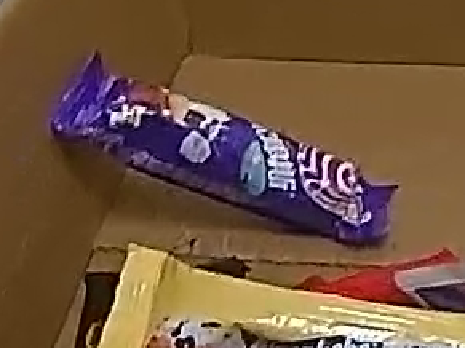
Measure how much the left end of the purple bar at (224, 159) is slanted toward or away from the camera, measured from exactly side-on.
Toward by 5 degrees.
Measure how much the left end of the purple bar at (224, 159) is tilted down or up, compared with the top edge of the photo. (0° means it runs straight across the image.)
Up by 21 degrees.
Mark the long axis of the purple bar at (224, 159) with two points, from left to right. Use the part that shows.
(56, 94) and (393, 222)
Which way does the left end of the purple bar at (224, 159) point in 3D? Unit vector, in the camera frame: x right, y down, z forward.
[-0.93, -0.34, -0.10]
